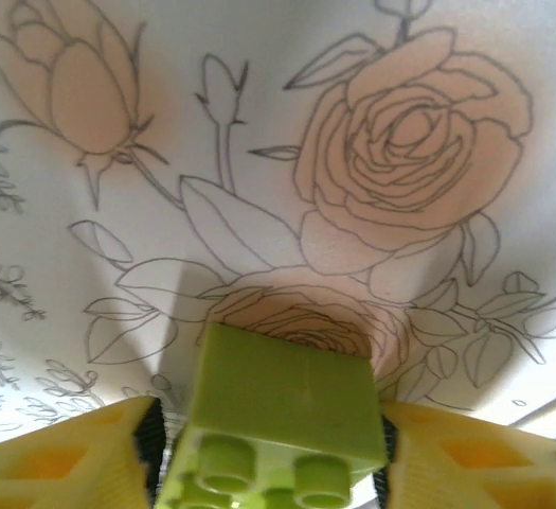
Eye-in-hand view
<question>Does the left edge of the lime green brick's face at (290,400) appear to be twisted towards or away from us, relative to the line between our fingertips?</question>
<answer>Towards.</answer>
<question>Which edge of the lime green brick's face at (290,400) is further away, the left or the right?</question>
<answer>Right.</answer>
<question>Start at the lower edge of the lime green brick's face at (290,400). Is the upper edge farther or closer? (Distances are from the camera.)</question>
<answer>Farther.</answer>
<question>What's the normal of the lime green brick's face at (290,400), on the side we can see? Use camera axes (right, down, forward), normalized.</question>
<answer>[0.29, -0.55, -0.78]</answer>
